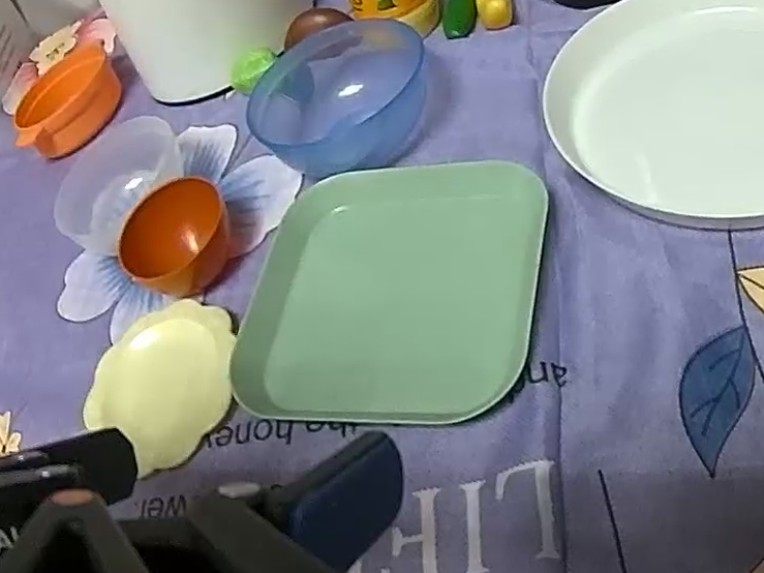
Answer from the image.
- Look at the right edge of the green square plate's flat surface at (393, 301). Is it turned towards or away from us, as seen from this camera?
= towards
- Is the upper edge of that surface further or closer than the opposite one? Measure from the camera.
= further
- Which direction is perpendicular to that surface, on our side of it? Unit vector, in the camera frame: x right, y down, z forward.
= x=-0.37, y=-0.58, z=-0.73
